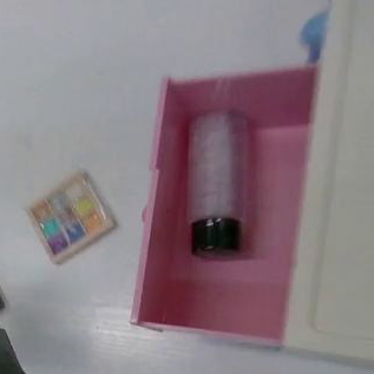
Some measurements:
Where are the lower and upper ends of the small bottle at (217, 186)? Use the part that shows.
(214, 256) and (219, 112)
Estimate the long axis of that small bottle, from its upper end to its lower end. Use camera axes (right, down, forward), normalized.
[-0.01, 0.95, -0.33]
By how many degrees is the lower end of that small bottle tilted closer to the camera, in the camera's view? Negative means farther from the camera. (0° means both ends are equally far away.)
19
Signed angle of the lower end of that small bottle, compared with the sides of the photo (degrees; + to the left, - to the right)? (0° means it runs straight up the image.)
2
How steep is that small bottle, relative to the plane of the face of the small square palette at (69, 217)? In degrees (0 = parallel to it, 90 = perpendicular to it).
1°
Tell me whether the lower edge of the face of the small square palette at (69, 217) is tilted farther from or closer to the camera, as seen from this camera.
closer to the camera
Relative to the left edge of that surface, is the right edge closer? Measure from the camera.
yes
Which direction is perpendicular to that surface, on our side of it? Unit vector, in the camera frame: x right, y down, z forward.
[-0.14, -0.33, -0.93]
